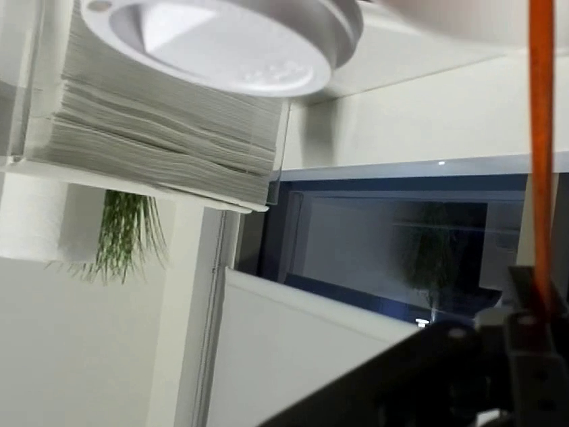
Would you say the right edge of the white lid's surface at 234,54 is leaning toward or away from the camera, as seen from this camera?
toward
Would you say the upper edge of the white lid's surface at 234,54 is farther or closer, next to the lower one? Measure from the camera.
closer
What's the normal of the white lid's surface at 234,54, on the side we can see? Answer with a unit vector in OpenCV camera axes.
[-0.11, 0.99, -0.08]
